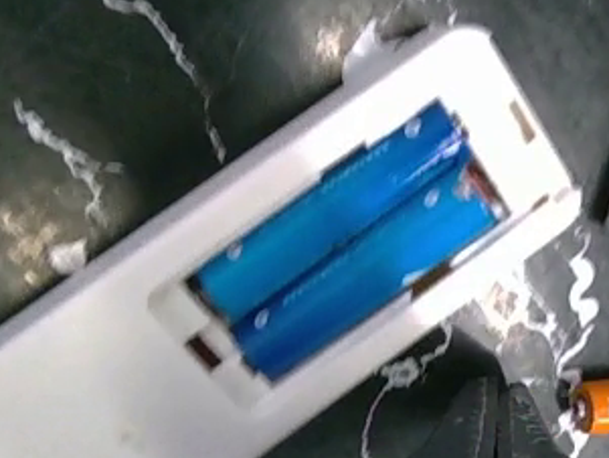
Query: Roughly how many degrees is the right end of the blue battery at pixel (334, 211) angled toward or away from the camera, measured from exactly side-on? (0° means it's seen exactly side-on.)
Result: Toward by 3°
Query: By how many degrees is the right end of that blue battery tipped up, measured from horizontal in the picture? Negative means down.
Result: 37
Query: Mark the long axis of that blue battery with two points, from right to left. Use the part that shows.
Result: (454, 122) and (210, 304)
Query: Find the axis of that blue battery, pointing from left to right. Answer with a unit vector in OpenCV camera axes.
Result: (0.79, -0.61, -0.10)
